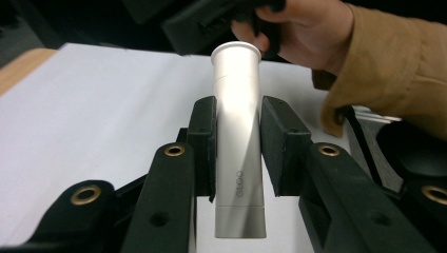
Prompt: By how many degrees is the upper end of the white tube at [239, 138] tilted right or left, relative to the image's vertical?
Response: 0 degrees

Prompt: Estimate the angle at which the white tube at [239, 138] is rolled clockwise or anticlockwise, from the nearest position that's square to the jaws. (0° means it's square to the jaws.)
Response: clockwise by 2 degrees

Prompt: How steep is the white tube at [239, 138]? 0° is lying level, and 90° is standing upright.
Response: 14 degrees

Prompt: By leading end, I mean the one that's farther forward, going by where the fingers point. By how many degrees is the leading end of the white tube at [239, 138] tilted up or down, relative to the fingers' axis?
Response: up by 46 degrees

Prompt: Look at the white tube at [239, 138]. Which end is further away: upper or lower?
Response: upper

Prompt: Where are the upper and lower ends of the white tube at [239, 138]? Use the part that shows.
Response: [238, 42] and [239, 238]

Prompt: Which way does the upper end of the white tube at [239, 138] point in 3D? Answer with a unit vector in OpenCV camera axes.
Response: (0.03, -0.89, 0.45)

